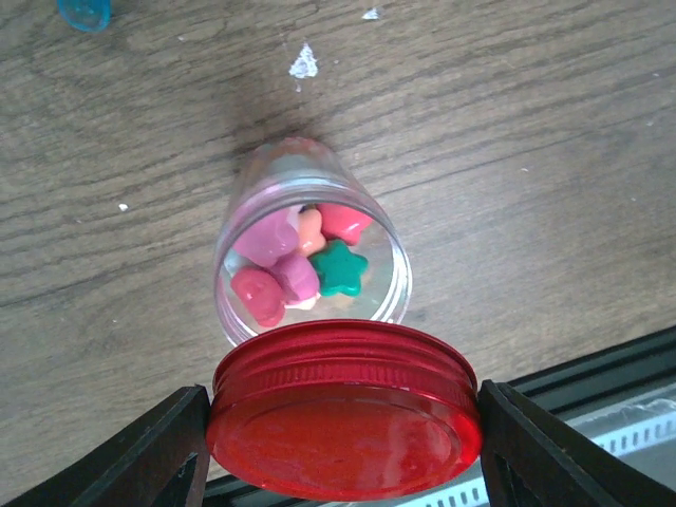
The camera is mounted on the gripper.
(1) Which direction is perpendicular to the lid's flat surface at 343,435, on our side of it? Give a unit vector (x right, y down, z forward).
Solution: x=-0.02, y=0.63, z=-0.78
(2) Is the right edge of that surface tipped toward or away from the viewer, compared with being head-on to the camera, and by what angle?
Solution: toward the viewer by 1 degree
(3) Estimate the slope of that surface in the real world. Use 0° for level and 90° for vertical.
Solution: 18 degrees
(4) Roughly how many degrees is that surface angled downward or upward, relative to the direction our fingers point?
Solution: downward by 14 degrees
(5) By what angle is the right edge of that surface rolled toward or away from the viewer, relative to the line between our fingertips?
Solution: toward the viewer by 1 degree
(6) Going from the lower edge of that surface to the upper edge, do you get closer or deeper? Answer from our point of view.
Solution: closer
